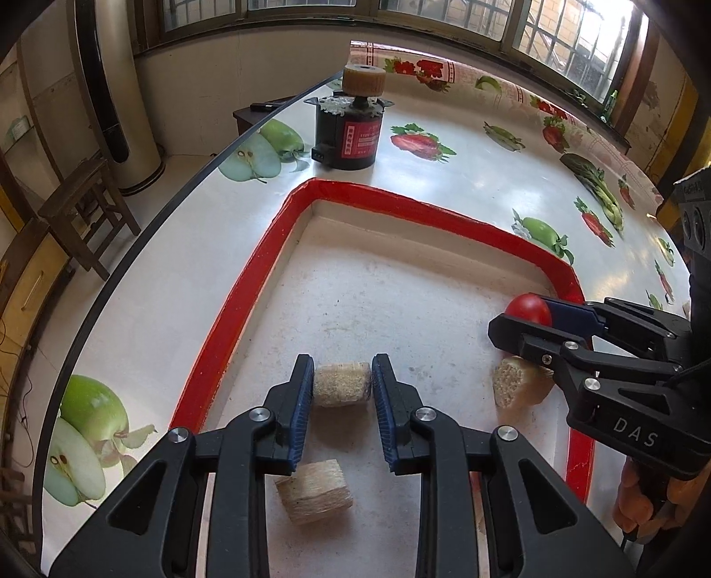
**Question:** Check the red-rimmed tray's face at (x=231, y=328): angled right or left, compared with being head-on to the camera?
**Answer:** right

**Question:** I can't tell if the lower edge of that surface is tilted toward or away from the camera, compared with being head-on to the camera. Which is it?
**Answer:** away

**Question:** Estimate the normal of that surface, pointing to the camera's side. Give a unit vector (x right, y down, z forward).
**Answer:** (0.96, 0.13, -0.25)

